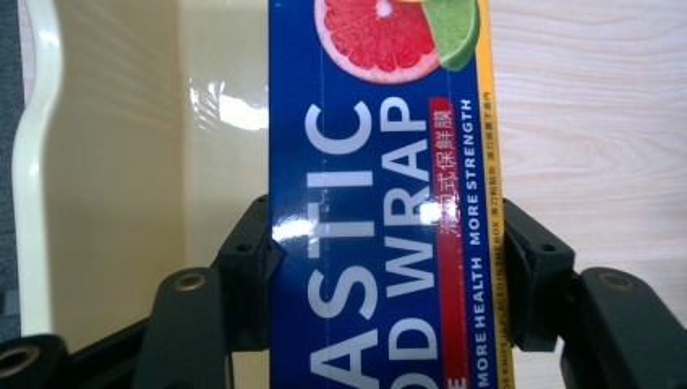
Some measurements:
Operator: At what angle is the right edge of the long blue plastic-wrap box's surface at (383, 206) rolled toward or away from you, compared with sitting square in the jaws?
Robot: 0 degrees.
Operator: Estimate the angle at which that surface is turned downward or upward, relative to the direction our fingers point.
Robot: 24 degrees upward.
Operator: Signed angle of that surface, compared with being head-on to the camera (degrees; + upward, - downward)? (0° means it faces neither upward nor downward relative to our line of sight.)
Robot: 5
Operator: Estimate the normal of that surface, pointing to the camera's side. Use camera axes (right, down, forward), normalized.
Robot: (0.00, -0.12, -0.99)
